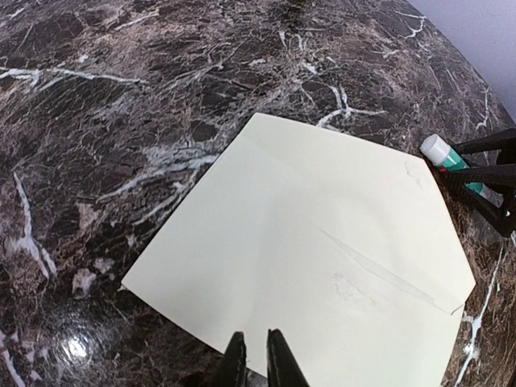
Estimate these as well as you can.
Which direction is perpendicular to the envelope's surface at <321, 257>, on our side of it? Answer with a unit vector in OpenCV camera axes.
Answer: x=0.25, y=-0.36, z=-0.90
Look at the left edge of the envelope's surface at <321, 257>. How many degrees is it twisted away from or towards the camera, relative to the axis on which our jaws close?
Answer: towards by 14 deg
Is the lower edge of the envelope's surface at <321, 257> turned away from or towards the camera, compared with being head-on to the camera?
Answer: towards
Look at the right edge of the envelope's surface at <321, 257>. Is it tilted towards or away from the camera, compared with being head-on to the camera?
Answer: away
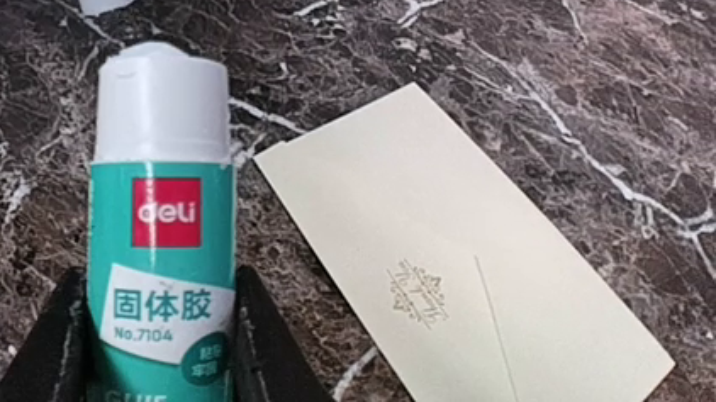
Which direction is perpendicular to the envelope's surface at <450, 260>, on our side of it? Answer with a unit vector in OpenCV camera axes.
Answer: x=0.11, y=-0.54, z=-0.83
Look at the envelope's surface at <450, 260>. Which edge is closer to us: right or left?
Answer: left
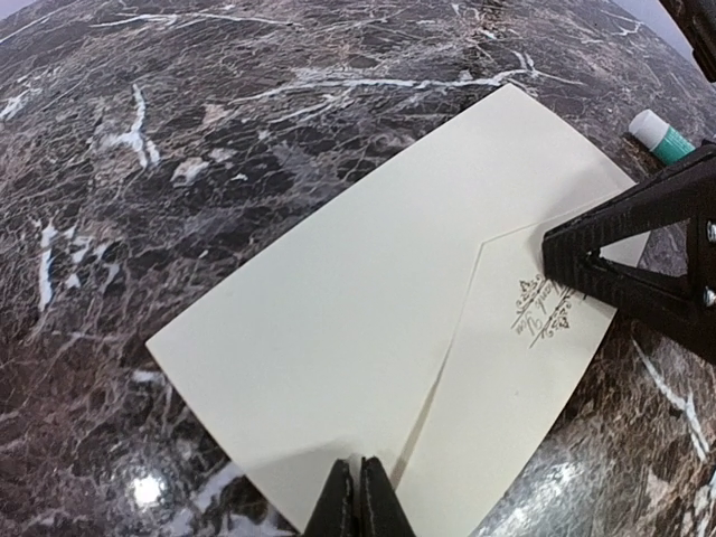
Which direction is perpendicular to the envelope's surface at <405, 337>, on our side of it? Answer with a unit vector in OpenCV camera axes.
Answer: x=0.10, y=-0.47, z=-0.88
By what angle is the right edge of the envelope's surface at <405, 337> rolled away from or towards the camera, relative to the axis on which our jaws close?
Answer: away by 6 deg
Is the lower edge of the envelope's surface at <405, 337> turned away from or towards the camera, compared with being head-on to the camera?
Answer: towards
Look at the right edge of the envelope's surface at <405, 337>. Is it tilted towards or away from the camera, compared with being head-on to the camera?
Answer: away
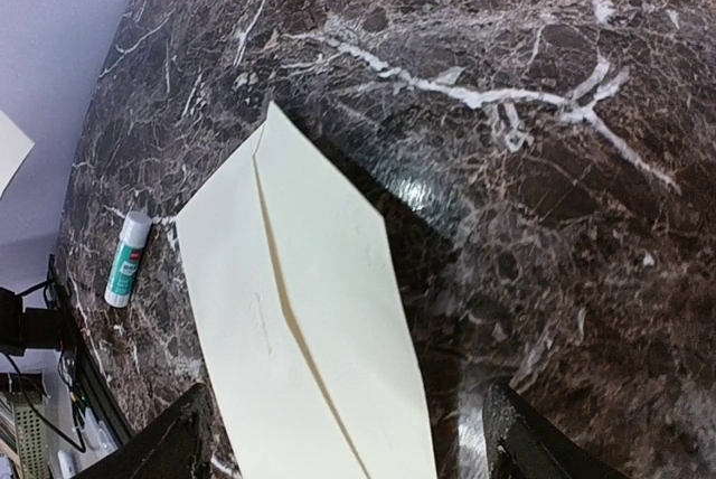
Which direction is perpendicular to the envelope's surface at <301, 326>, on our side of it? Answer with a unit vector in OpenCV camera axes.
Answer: x=-0.58, y=-0.09, z=-0.81
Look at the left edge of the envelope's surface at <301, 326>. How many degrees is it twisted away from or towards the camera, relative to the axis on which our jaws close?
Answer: away by 36 deg
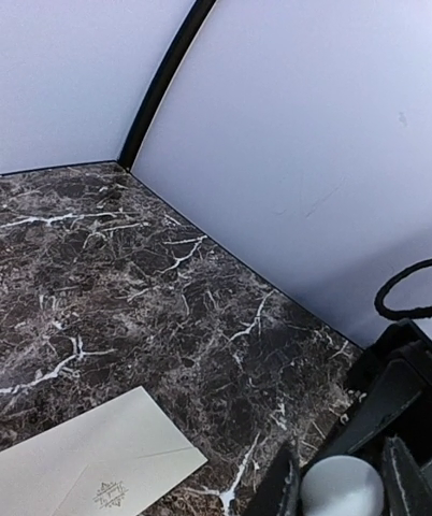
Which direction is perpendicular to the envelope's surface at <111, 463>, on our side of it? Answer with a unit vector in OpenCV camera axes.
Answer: x=0.41, y=-0.77, z=-0.49
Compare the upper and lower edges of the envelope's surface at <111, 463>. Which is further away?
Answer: upper
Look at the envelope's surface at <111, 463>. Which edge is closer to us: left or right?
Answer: left
